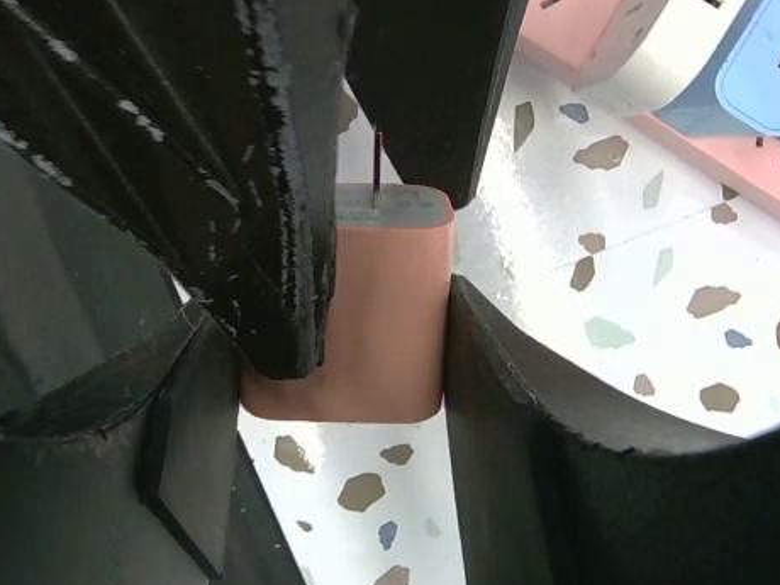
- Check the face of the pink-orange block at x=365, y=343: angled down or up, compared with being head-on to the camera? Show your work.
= Normal (right, down, forward): x=0.04, y=0.42, z=-0.90
Result: down
